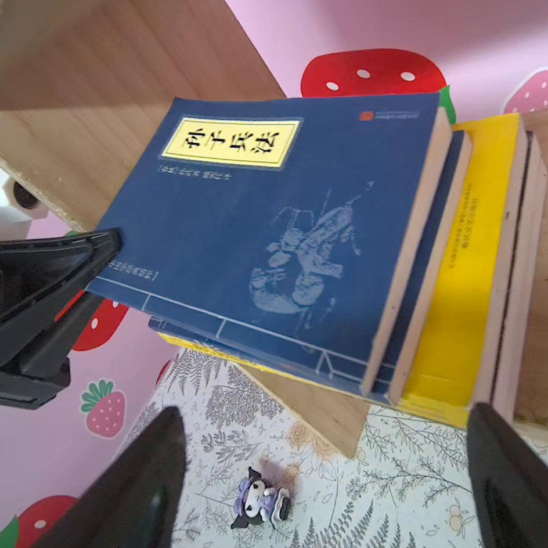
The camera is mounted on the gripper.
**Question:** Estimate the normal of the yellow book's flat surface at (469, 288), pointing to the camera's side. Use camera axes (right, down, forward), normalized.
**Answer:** (-0.62, -0.56, -0.55)

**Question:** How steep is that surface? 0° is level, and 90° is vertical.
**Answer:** 4°

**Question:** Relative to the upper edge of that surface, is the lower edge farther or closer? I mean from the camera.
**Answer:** closer

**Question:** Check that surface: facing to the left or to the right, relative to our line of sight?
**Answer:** to the left

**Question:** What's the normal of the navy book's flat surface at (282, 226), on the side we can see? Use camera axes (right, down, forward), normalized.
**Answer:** (-0.46, -0.42, -0.78)

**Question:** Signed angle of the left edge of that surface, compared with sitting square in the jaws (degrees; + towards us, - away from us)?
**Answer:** -21

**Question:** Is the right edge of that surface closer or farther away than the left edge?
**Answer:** closer

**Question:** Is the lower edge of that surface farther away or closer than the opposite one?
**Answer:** closer

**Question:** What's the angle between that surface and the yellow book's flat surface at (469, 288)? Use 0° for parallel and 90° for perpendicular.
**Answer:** 18°

